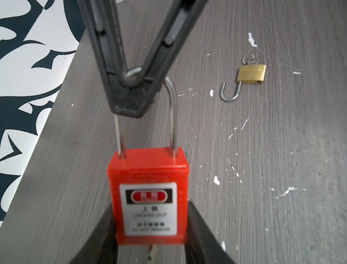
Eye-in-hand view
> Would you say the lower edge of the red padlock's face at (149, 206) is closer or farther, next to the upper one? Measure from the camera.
Farther
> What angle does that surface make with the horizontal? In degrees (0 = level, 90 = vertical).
44 degrees
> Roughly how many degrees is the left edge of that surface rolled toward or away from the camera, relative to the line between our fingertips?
Away from the camera by 2 degrees
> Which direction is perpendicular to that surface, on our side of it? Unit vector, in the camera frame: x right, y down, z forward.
(0.12, 0.28, -0.95)
